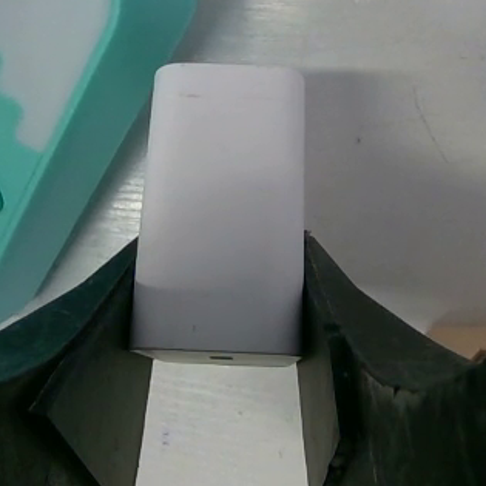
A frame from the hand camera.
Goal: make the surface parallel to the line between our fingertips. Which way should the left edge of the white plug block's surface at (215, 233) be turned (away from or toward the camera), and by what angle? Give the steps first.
Normal (right, down, forward): x=-0.07, y=-0.18, z=-0.98
Line between the fingertips: x=1.00, y=0.00, z=-0.02
Result: Turn it 3° toward the camera.
